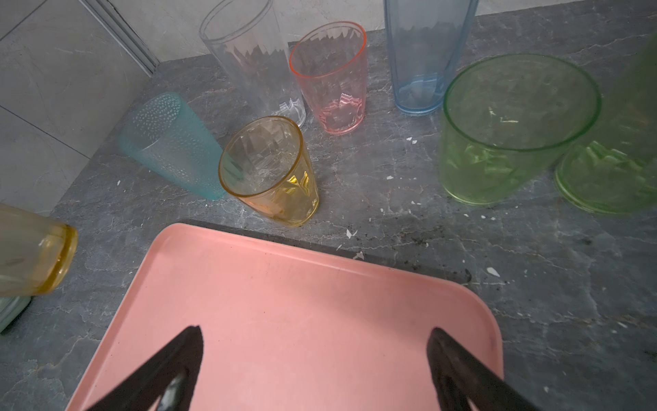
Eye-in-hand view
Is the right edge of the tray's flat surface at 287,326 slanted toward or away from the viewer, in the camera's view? Toward.
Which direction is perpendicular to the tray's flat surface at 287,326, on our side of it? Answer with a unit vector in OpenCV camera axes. x=-0.25, y=-0.44, z=-0.86
